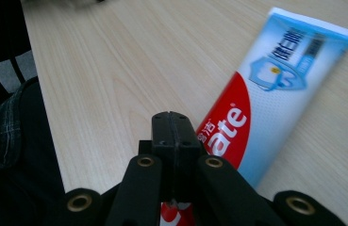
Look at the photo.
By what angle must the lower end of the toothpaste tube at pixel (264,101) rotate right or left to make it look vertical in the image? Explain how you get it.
Ends: lower (221,166); upper (320,17)
Result: turn it right by 34 degrees
